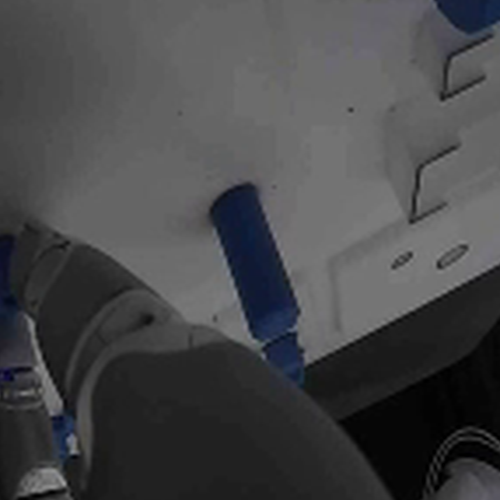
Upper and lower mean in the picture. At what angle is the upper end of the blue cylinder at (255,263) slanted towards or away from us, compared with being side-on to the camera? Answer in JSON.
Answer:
{"direction": "away", "degrees": 23}
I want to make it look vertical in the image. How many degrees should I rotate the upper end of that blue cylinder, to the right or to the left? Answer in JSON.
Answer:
{"turn": "right", "degrees": 20}
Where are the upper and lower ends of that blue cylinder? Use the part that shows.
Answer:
(228,191) and (280,336)
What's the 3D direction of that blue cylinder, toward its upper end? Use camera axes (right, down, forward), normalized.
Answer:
[-0.38, -0.83, 0.40]
